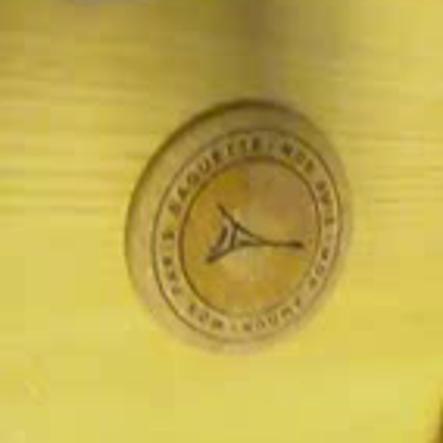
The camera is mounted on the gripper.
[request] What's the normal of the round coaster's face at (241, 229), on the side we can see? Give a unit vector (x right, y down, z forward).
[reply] x=0.55, y=0.20, z=-0.81
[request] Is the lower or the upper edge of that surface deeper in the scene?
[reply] Lower.
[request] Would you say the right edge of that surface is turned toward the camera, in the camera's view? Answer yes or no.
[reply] No.
